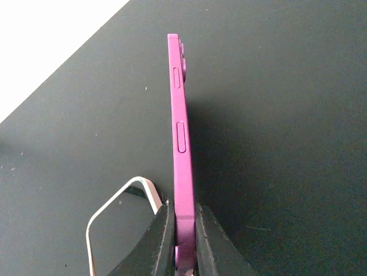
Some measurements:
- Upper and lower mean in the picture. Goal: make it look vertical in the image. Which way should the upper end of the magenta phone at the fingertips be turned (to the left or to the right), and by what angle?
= Turn it 3 deg right
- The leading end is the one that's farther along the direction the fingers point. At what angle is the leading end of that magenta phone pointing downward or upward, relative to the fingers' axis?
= 34 deg up
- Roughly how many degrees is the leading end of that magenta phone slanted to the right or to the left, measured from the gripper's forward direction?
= 4 deg left
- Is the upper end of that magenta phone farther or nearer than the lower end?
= Farther
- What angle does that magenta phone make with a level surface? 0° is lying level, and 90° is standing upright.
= 2 deg
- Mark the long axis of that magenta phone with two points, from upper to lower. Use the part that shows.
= x=175, y=33 and x=188, y=270
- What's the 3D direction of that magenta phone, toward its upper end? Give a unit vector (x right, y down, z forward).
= [-0.05, -0.86, 0.51]
